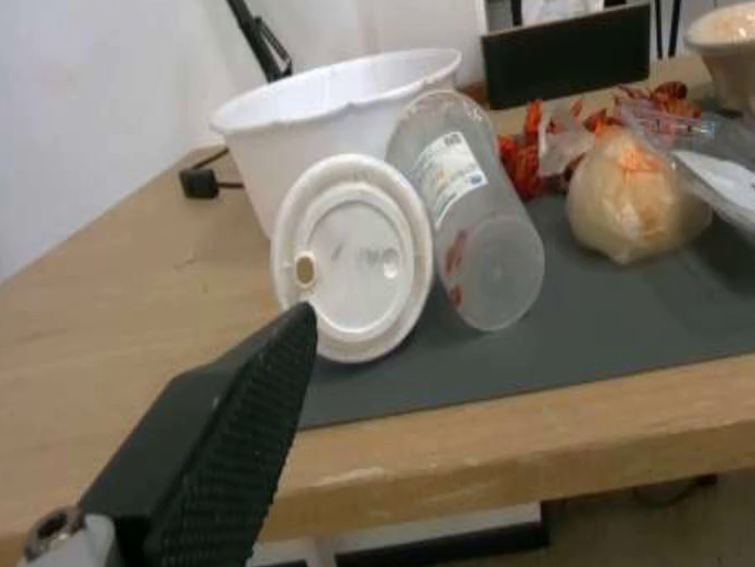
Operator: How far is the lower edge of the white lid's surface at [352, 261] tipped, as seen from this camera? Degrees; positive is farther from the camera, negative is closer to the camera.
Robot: 6
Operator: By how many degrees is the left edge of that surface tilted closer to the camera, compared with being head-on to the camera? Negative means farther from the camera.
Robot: 0
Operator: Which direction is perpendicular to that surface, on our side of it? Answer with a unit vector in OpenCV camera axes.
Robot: [0.05, 0.14, -0.99]
